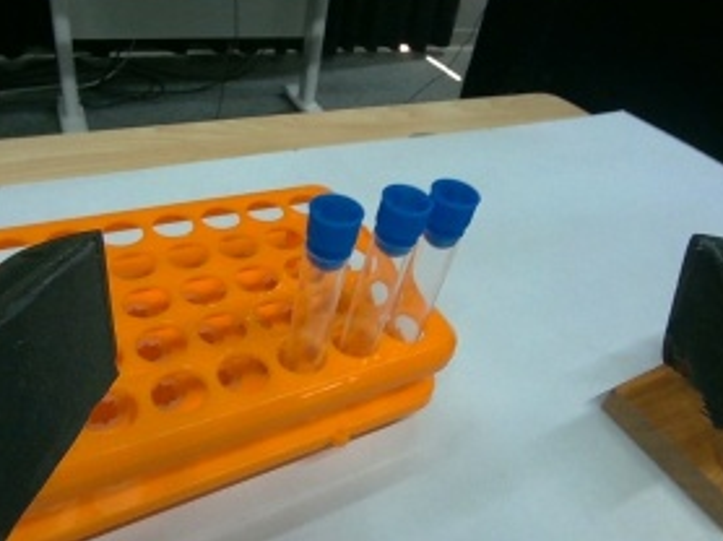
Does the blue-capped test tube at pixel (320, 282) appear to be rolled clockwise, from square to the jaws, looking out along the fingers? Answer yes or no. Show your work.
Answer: Ends: lower (299, 372); upper (341, 195)
Axis, upper to lower (right, down, forward): [-0.21, 0.69, 0.69]
Fingers: [-0.04, -0.36, 0.93]
Result: yes
